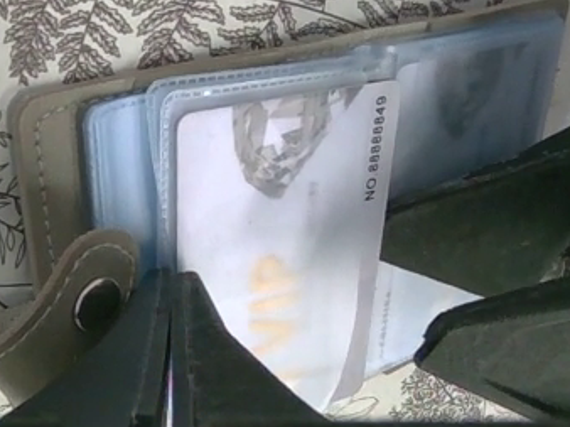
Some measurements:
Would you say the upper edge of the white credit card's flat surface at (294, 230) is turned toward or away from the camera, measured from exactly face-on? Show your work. Normal (right, down, forward): [0.57, 0.38, -0.72]
Result: toward
